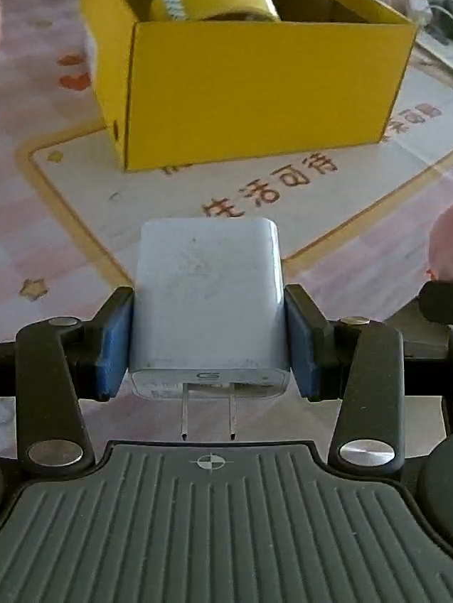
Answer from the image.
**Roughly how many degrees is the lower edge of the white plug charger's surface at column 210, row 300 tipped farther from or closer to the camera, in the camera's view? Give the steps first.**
Normal (right, down, forward): x=0.00, y=-0.47, z=-0.88
Result: Closer by 28 degrees.

